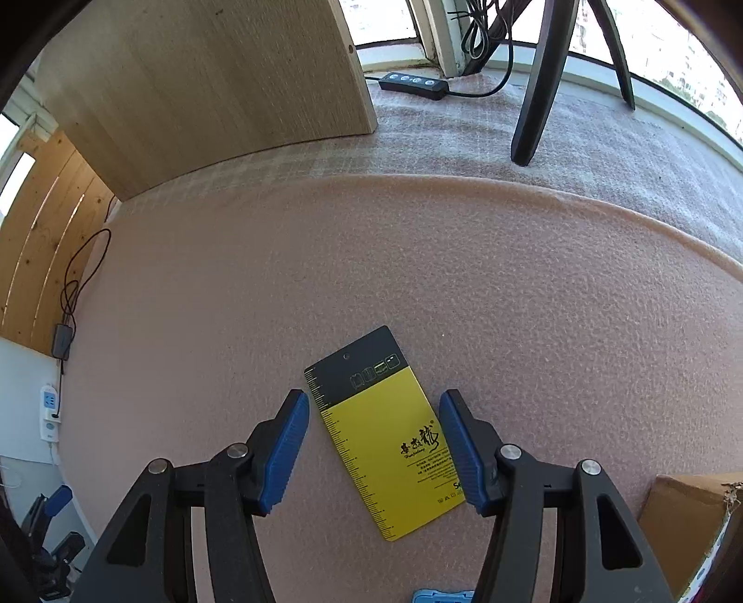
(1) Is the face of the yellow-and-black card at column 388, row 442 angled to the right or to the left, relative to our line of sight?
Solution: to the left
